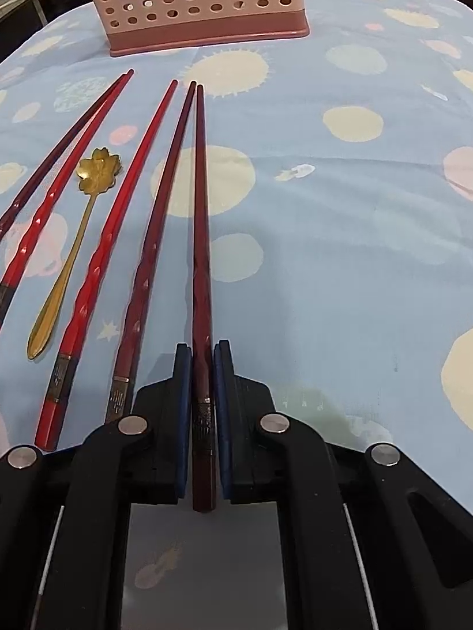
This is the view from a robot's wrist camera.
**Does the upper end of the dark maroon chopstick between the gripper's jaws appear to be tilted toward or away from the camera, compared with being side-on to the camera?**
Away from the camera

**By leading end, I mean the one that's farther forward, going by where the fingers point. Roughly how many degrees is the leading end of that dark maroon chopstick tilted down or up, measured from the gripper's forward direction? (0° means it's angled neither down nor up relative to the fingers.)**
43 deg up

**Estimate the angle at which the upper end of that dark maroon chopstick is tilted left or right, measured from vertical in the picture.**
1 deg left

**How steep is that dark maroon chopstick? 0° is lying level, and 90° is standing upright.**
1 deg

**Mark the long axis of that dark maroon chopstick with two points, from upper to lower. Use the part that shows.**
(200, 85) and (204, 512)

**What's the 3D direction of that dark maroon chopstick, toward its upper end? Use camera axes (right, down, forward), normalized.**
(-0.05, -0.91, 0.42)

